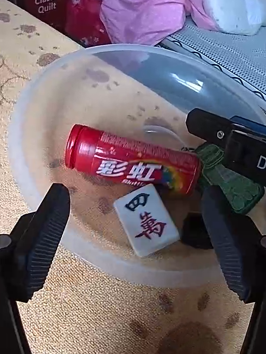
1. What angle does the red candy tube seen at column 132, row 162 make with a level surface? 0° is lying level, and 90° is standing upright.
0 degrees
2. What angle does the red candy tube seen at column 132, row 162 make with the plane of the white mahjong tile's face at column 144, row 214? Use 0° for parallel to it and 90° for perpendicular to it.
15 degrees
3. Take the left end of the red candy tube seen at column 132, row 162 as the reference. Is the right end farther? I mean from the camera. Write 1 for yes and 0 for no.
1
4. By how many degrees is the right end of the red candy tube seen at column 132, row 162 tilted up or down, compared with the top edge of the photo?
12 degrees down
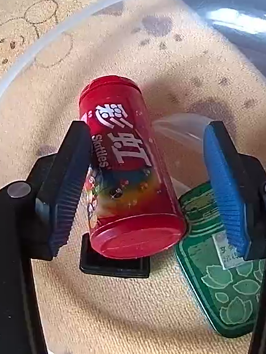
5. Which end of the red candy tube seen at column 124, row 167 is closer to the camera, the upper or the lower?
Lower
